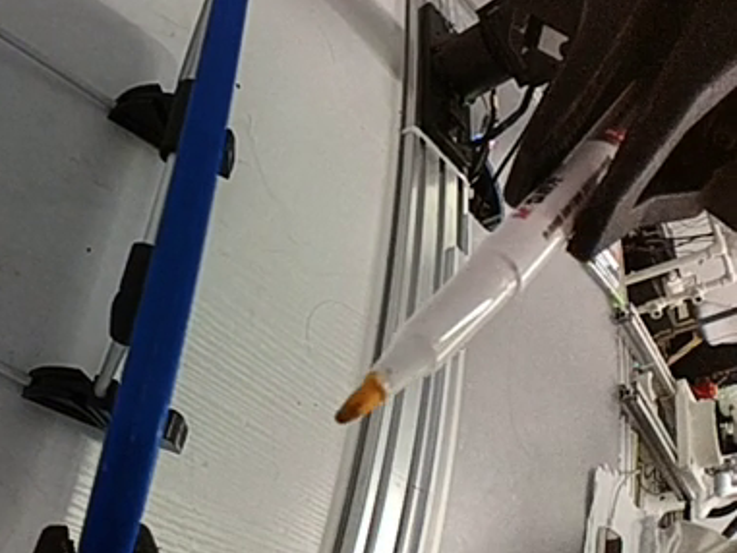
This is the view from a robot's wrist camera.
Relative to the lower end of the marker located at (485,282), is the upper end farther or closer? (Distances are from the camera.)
Farther
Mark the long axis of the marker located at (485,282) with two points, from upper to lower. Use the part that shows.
(615,124) and (341,425)
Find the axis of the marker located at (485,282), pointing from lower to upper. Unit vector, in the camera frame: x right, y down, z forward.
x=0.66, y=-0.57, z=0.49
